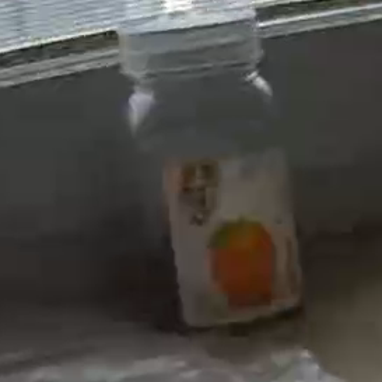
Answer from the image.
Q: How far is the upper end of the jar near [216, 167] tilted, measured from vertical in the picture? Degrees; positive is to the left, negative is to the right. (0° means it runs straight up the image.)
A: 10
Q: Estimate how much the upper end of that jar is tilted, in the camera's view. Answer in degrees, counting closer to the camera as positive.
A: -2
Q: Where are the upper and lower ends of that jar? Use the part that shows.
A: [186, 12] and [243, 322]
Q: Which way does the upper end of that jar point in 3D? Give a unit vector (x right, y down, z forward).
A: (-0.18, -0.98, 0.01)
